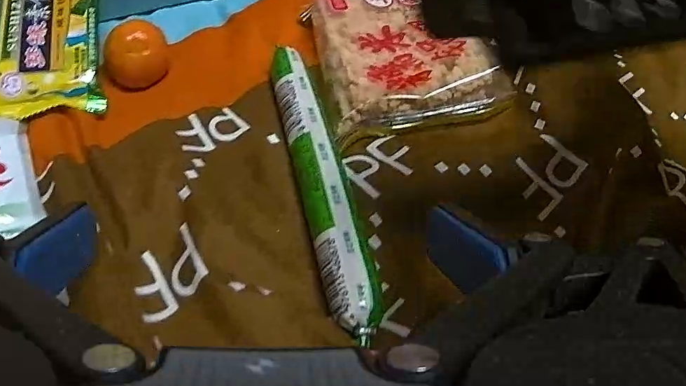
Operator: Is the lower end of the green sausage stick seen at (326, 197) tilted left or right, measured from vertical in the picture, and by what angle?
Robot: Right by 17 degrees
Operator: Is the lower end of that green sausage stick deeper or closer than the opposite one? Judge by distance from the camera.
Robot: Closer
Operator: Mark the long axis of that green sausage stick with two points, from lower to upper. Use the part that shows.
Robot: (369, 345) and (281, 47)
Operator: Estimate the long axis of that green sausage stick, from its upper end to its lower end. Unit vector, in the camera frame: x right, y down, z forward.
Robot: [0.26, 0.77, -0.58]
